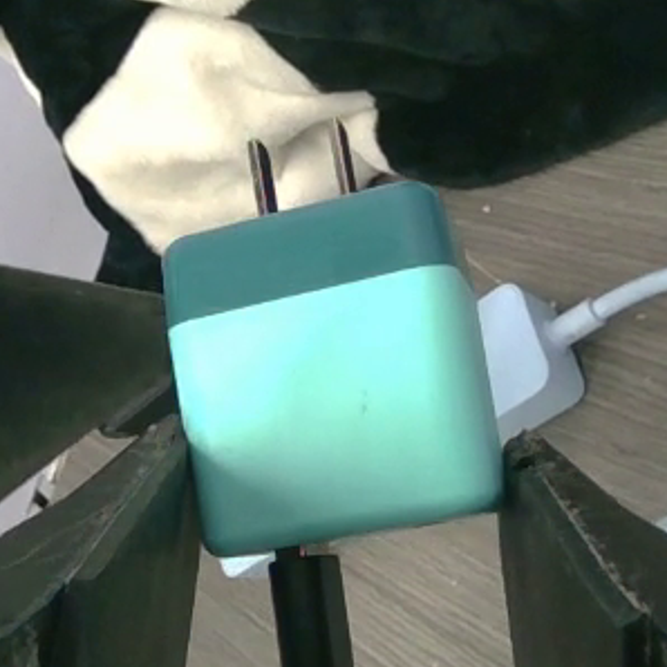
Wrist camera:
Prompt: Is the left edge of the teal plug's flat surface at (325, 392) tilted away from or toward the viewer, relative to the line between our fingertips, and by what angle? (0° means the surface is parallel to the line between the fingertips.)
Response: 11° away

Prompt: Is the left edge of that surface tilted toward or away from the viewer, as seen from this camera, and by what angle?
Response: 14° away

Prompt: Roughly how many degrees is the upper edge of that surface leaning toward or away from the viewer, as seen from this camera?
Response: 4° away

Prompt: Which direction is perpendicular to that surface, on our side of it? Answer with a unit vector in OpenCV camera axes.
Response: [-0.23, -0.13, -0.96]

